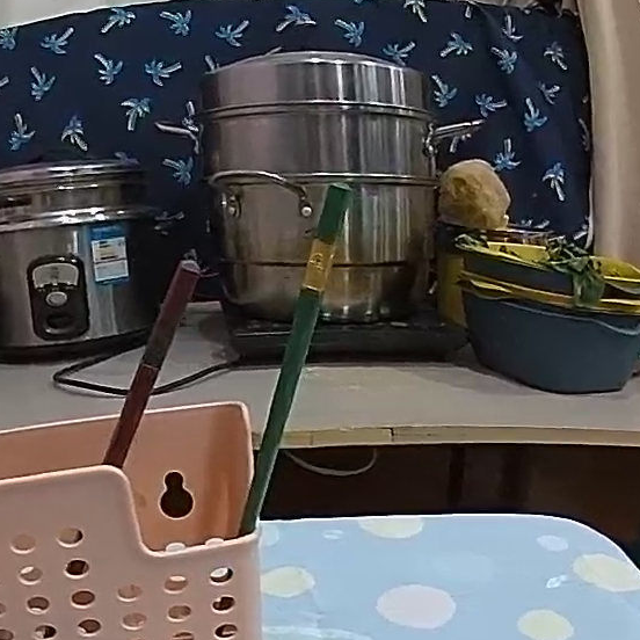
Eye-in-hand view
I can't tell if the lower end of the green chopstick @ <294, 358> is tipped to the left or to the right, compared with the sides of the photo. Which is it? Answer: to the left
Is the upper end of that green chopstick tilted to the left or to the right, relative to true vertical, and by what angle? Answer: to the right by 17°
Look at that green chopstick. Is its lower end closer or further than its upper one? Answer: further
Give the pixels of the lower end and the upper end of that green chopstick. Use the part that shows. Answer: <245, 535> and <340, 183>
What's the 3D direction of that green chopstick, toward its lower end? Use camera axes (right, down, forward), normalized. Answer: [-0.26, 0.94, 0.23]
